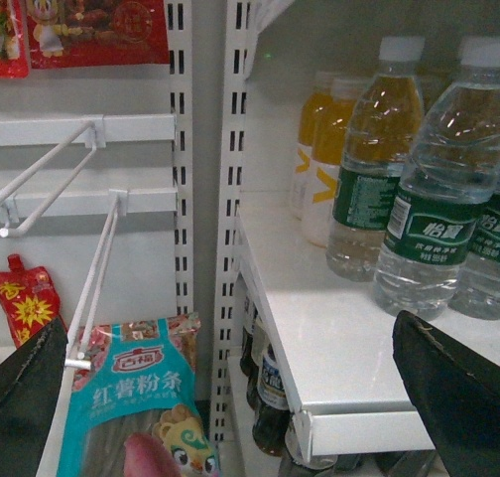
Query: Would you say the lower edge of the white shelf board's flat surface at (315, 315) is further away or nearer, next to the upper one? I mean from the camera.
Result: Nearer
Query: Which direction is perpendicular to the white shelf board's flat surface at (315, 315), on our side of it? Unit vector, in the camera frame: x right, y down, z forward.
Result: x=0.05, y=-0.88, z=-0.47
